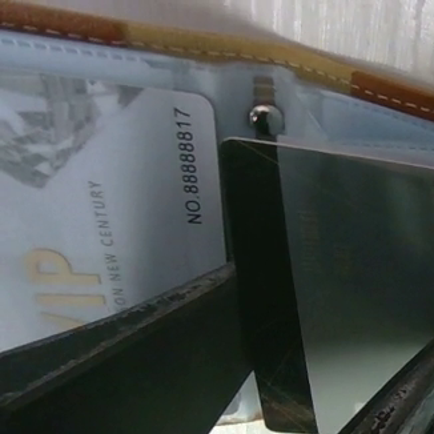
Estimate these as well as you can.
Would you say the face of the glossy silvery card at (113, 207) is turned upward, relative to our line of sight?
No.
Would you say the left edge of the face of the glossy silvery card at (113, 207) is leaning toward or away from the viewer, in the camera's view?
Away.
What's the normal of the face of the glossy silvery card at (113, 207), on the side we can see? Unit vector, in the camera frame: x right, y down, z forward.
[-0.24, 0.39, -0.89]
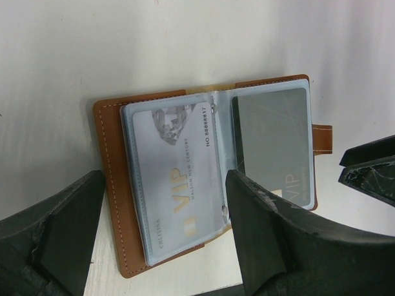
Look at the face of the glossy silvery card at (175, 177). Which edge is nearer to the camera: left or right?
Left.
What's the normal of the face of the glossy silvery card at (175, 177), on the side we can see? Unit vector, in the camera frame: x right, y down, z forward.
[0.61, 0.08, -0.78]
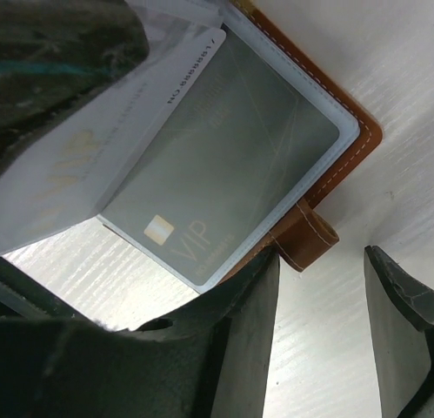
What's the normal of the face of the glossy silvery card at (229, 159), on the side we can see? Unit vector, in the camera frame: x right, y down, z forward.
[-0.26, 0.37, -0.89]
